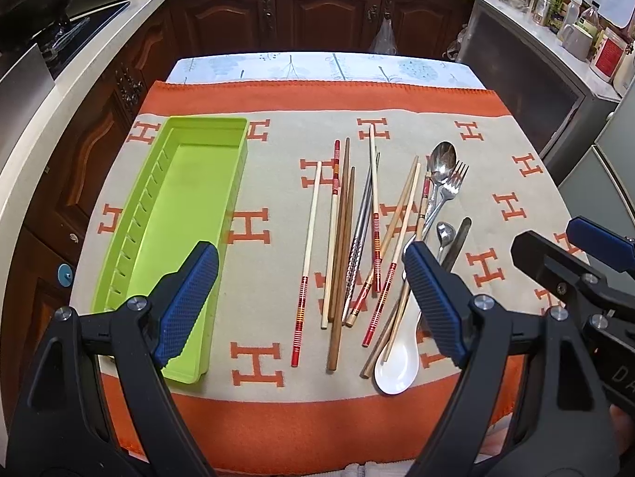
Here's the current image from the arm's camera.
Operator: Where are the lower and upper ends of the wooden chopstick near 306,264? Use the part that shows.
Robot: 293,367 and 319,160
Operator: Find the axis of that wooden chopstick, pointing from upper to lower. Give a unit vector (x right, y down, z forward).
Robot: (-0.10, 0.90, -0.43)
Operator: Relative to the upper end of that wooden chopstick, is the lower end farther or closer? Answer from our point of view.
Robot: Closer
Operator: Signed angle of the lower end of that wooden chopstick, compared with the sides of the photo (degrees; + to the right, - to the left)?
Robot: -7
